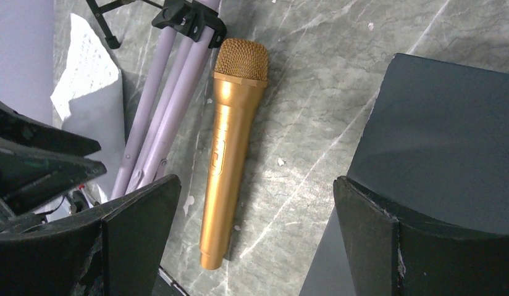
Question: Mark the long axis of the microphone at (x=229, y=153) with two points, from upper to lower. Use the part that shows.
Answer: (x=249, y=40) and (x=209, y=269)

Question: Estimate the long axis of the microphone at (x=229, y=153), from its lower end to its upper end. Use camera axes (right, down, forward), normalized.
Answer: [0.19, -0.92, -0.35]

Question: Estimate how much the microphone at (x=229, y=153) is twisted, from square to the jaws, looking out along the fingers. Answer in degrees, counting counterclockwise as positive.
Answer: -14

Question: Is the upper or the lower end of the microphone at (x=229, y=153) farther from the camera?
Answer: the lower end

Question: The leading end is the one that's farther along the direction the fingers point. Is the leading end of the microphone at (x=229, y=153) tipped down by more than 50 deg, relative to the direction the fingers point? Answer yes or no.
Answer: no

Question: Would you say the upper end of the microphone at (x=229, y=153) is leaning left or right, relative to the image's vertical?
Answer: right

